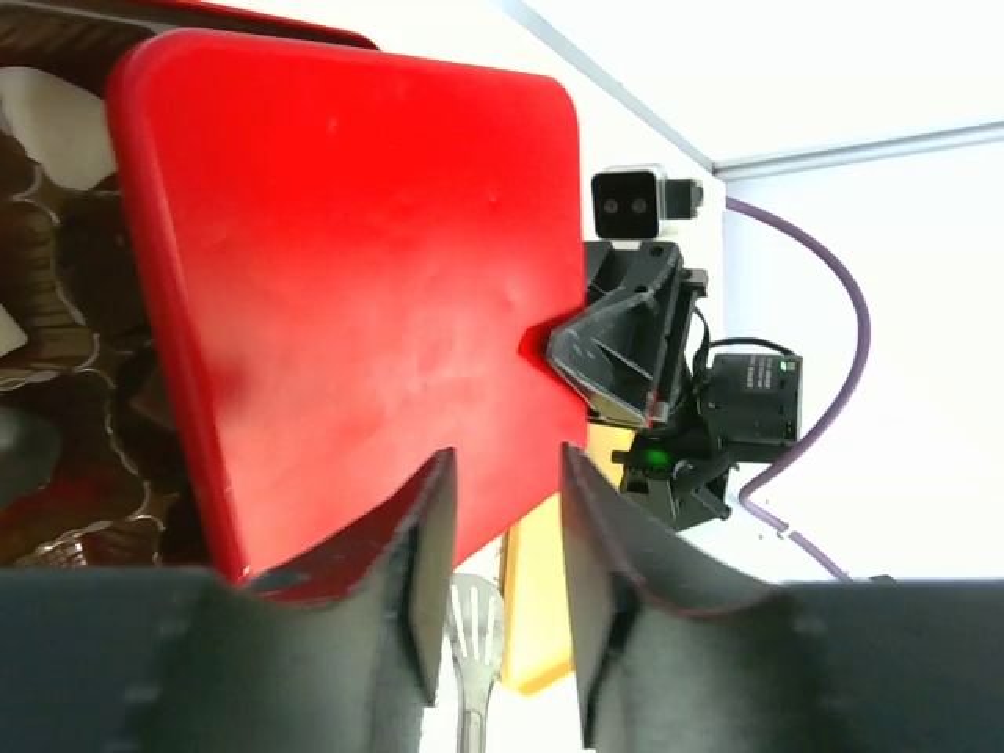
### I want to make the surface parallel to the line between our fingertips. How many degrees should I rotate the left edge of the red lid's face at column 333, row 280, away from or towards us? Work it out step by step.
Normal (right, down, forward): x=0.77, y=0.16, z=-0.62
Line between the fingertips: x=1.00, y=-0.01, z=-0.02
Result: Turn it 51 deg away from us.

